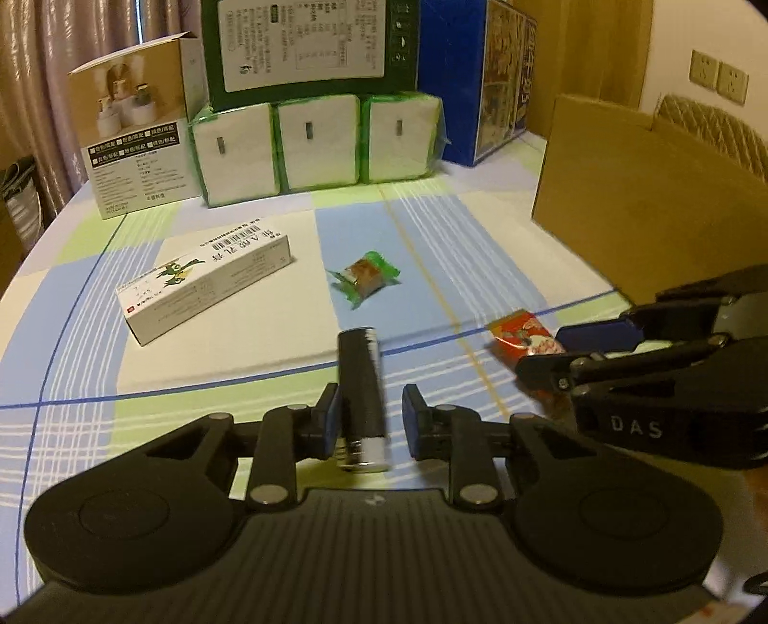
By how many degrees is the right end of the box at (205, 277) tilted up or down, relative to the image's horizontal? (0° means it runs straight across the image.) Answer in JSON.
{"direction": "up", "degrees": 28}
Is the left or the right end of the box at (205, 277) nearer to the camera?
The left end
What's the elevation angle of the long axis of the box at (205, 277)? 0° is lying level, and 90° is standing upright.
0°
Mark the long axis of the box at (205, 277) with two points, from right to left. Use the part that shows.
(286, 236) and (126, 322)
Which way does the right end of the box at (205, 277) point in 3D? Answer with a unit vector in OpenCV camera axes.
(0.69, -0.49, 0.53)
